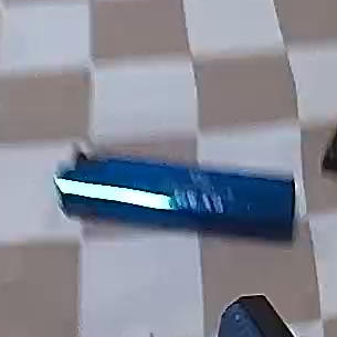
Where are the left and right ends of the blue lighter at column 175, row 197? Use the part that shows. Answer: column 55, row 179 and column 295, row 214
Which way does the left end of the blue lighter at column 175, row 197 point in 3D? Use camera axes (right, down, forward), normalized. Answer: [-0.99, -0.14, 0.02]
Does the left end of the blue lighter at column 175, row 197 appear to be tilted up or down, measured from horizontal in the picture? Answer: up
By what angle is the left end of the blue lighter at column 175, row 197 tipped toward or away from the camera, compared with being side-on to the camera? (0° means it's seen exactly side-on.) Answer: 0°
